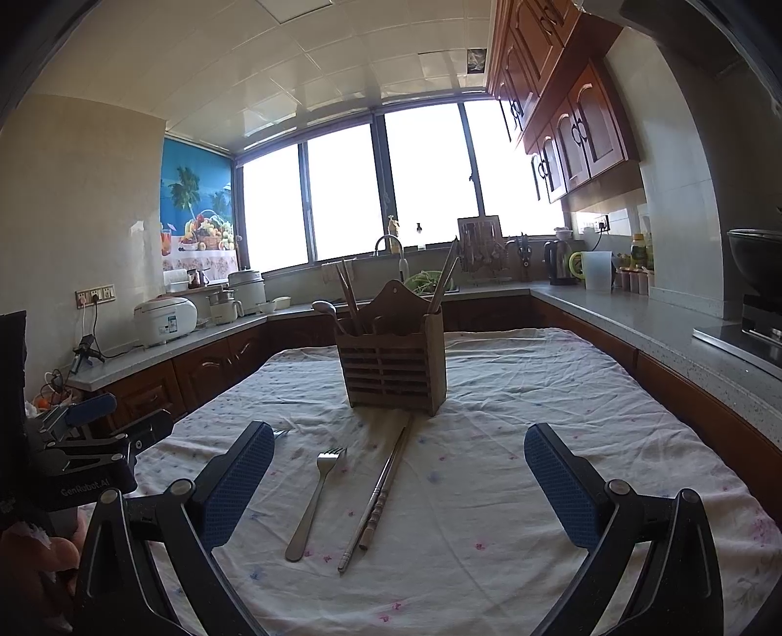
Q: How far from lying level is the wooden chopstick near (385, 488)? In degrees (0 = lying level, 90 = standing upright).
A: 2 deg
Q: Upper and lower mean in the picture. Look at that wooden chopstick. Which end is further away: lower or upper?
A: The upper end
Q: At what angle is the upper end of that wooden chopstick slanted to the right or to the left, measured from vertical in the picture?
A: To the right by 21 deg
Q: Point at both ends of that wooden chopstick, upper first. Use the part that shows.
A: (408, 426) and (361, 549)
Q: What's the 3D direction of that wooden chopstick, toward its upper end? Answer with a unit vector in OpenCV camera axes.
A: x=0.23, y=-0.15, z=0.96
